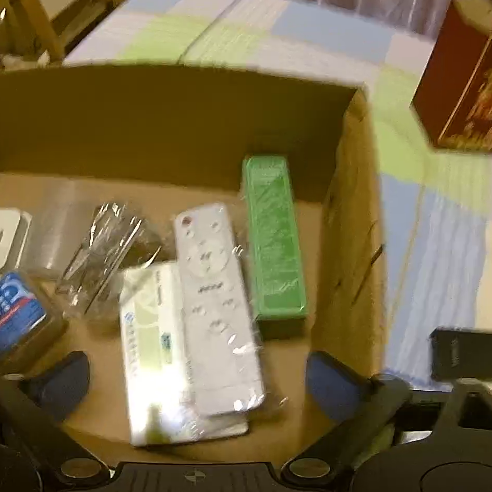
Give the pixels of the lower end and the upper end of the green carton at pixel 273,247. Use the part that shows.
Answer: 282,339 and 260,154
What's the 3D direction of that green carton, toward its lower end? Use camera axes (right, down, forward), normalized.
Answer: x=0.07, y=0.89, z=-0.45
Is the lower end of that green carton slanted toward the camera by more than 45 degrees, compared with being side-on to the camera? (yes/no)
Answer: no
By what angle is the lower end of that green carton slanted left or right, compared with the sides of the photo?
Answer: 7 degrees right
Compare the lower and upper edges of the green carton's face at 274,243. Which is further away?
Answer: upper
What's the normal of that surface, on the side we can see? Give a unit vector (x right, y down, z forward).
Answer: x=0.03, y=-0.45, z=-0.89
